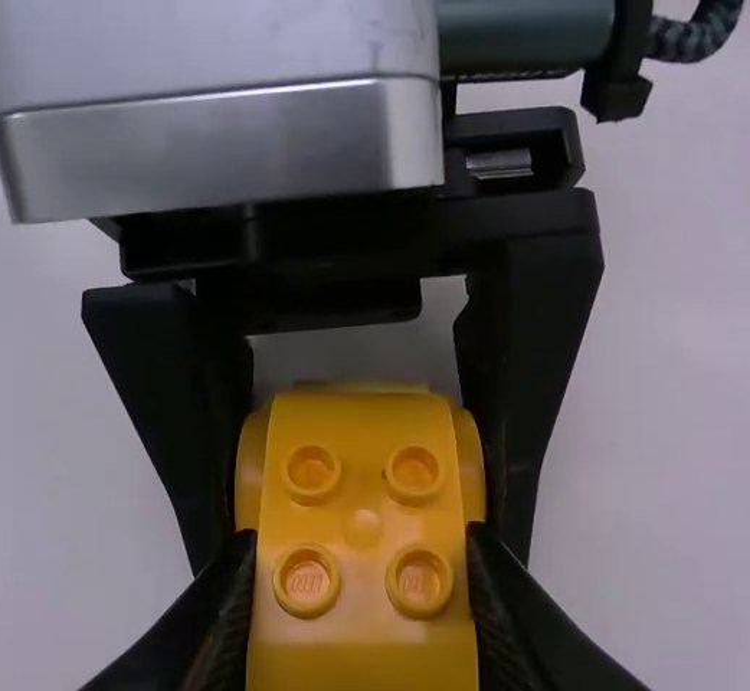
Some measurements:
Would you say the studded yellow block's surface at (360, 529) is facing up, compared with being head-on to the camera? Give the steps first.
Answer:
Normal (right, down, forward): [0.02, -0.60, -0.80]
Result: Yes.
